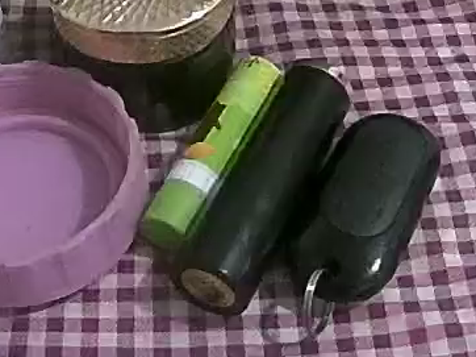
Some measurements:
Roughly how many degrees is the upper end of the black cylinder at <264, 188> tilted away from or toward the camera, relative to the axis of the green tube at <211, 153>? Toward by 1°.
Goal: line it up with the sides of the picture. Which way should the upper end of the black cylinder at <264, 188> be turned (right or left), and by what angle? Turn it left by 29°.
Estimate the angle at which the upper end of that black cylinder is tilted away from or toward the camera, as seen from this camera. Away by 33°.
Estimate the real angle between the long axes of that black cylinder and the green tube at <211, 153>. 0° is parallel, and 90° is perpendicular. 1°.
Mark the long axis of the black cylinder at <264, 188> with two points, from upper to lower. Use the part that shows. <329, 71> and <198, 304>
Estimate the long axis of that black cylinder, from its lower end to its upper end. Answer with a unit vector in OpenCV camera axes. (0.43, -0.73, 0.53)
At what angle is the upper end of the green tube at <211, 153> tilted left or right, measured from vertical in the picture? Right by 31°.
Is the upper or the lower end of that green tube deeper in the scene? Upper.
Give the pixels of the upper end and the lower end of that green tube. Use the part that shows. <267, 60> and <154, 246>
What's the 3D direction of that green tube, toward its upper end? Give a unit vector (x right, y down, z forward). (0.42, -0.73, 0.53)
